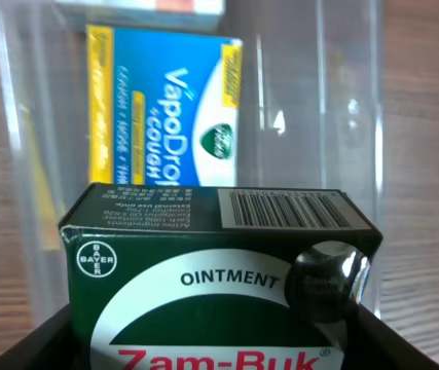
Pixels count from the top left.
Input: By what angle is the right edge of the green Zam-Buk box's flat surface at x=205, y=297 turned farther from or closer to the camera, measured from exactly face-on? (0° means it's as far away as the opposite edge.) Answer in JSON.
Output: {"direction": "farther", "degrees": 1}
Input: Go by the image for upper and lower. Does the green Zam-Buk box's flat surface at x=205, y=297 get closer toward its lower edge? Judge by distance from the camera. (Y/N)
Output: N
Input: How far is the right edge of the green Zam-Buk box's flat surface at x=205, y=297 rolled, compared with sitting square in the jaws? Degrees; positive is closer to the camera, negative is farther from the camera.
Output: -3
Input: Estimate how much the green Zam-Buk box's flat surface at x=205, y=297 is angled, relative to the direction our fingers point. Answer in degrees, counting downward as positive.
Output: -9
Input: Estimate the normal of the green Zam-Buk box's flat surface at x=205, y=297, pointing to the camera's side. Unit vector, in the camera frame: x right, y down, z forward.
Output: x=0.05, y=0.29, z=-0.96
